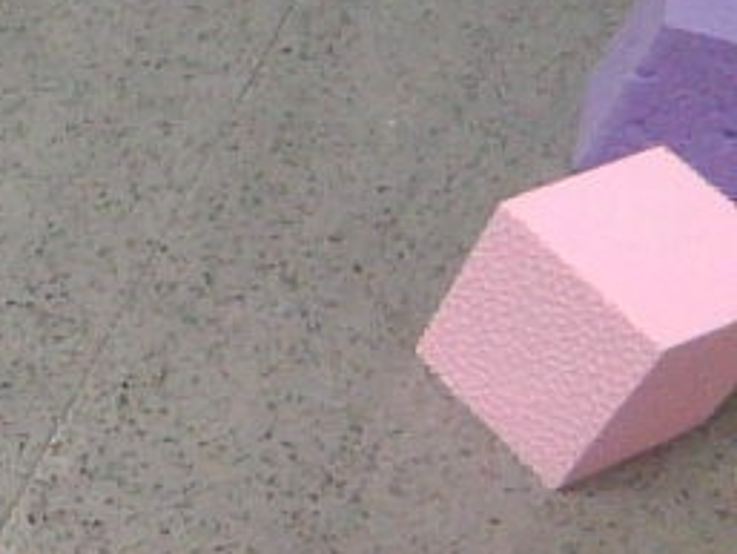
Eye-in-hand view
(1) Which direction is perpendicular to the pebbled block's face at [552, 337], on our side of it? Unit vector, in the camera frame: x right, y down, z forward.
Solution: [-0.70, 0.26, -0.67]
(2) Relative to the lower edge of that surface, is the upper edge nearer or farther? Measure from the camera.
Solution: nearer
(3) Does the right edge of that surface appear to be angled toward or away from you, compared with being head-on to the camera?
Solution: toward
